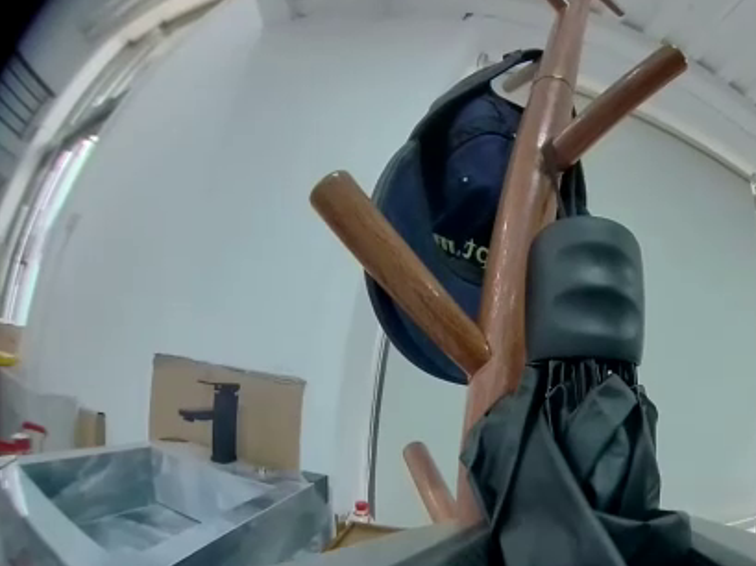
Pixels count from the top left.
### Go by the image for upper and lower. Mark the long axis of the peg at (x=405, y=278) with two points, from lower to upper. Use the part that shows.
(x=483, y=365) and (x=323, y=178)

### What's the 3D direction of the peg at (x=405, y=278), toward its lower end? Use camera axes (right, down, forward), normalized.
x=0.67, y=0.74, z=-0.03

